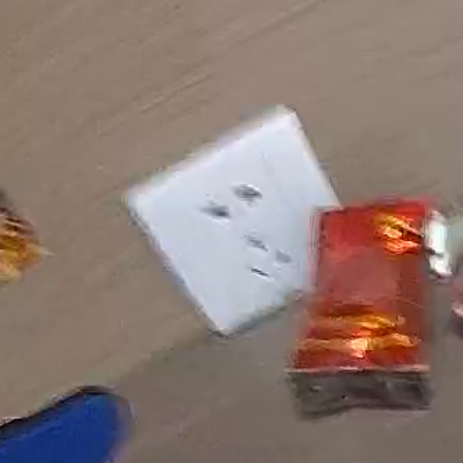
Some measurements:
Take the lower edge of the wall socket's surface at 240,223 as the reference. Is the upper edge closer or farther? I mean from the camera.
Closer
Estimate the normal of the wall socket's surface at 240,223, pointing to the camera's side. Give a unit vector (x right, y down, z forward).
(0.02, 0.49, -0.87)
